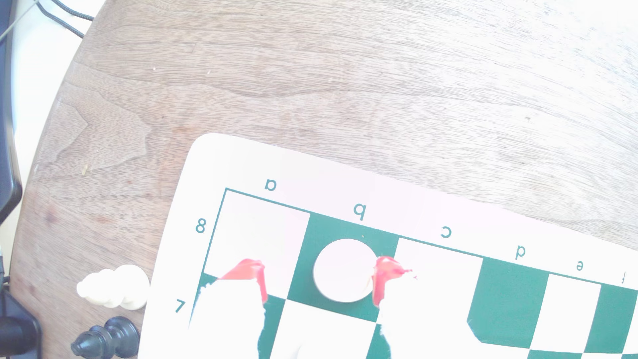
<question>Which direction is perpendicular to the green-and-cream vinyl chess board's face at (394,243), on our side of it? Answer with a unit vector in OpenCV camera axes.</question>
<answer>x=-0.04, y=-0.21, z=-0.98</answer>
